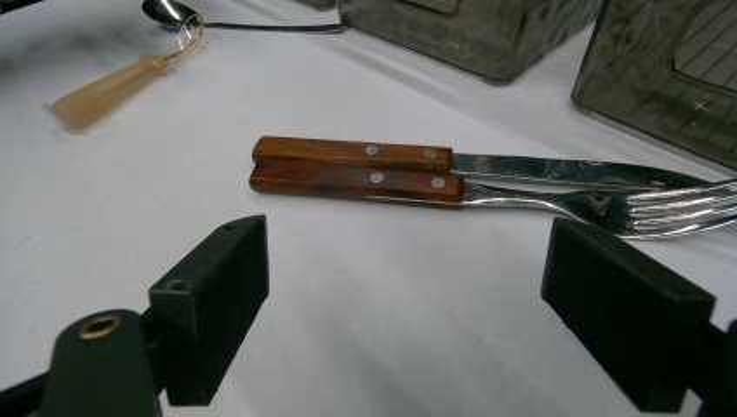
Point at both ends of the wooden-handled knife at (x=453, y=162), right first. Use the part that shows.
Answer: (x=704, y=184) and (x=253, y=146)
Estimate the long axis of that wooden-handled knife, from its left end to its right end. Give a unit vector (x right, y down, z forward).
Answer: [0.98, 0.11, -0.18]
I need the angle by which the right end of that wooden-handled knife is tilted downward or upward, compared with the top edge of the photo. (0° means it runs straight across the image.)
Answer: 5 deg down.
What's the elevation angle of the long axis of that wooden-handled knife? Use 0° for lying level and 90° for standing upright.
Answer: 3 deg.
